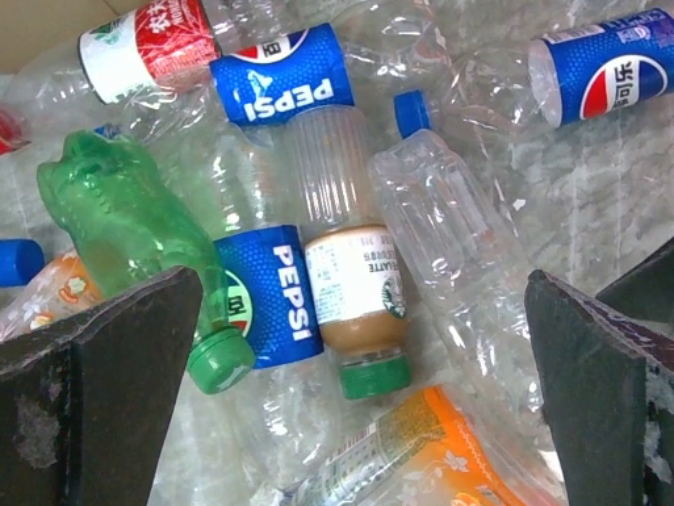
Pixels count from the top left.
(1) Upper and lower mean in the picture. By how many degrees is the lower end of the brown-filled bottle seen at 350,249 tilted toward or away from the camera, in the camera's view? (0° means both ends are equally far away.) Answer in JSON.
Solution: {"direction": "toward", "degrees": 9}
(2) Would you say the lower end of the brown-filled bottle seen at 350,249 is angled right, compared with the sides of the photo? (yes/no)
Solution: Yes
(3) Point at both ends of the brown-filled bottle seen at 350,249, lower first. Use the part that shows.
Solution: 378,395 and 323,107
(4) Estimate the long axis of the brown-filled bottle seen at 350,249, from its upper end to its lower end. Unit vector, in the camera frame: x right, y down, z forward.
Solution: (0.19, 0.97, -0.15)
